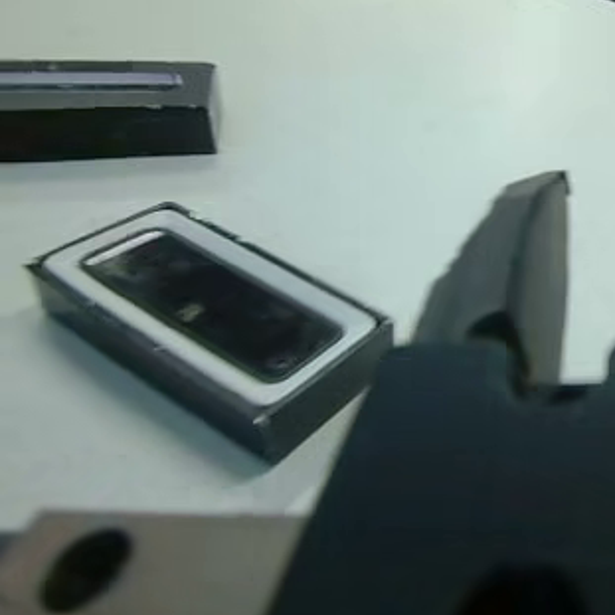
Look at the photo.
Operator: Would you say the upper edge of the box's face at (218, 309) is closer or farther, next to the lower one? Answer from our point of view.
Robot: farther
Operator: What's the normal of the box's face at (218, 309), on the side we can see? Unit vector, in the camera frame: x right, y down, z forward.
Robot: x=-0.08, y=-0.74, z=-0.67
